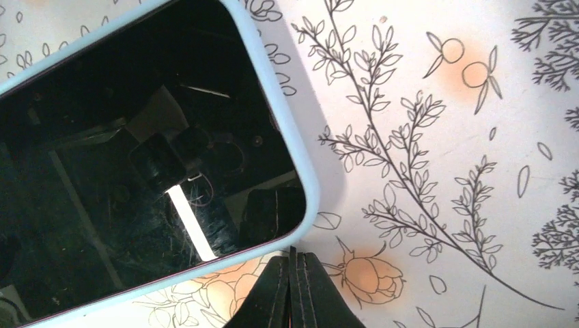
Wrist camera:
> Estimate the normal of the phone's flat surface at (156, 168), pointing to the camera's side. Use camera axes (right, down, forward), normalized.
x=-0.16, y=0.18, z=-0.97
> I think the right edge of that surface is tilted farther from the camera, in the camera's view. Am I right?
No
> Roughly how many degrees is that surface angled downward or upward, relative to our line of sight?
13 degrees down
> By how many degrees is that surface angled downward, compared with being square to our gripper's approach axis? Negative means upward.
-15
